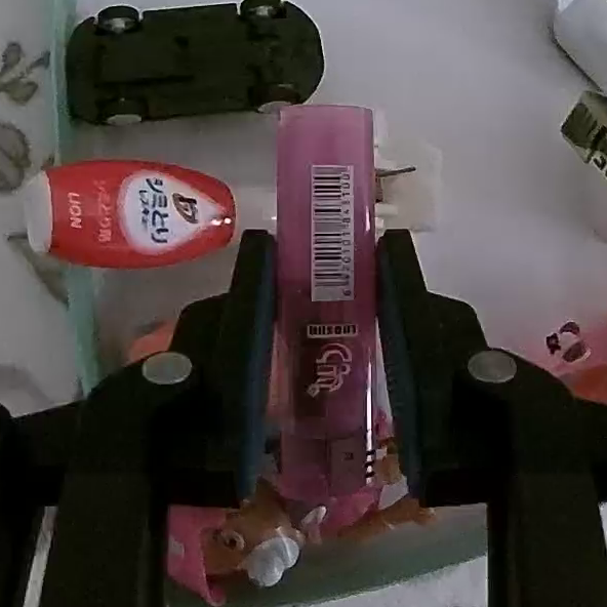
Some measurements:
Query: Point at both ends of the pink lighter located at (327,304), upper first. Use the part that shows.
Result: (322,104) and (331,501)
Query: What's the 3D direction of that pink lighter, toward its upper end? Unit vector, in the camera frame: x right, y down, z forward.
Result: x=-0.02, y=-1.00, z=-0.04
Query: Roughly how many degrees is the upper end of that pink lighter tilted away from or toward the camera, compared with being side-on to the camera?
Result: 3 deg toward
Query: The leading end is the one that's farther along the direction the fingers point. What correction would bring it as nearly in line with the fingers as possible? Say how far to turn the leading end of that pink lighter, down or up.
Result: turn it 57 deg down
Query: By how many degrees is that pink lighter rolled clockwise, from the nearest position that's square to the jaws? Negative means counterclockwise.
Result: -2
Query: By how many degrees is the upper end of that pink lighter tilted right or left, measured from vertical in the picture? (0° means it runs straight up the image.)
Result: 1 deg left
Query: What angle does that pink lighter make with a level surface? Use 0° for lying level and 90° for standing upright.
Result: 2 deg
